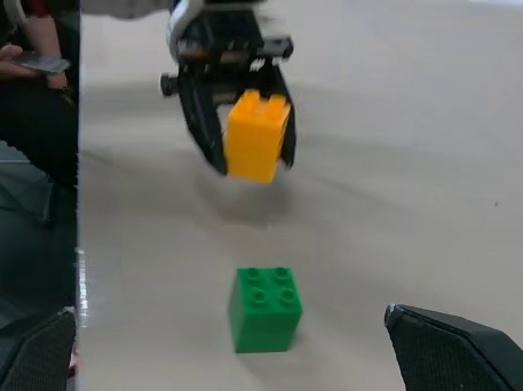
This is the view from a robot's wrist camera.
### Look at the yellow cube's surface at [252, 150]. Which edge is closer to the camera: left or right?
right

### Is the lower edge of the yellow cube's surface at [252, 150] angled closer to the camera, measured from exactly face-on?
nope

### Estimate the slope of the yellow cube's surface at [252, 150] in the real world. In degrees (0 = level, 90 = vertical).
90°

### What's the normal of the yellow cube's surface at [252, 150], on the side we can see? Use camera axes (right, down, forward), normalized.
x=-0.15, y=0.59, z=-0.79

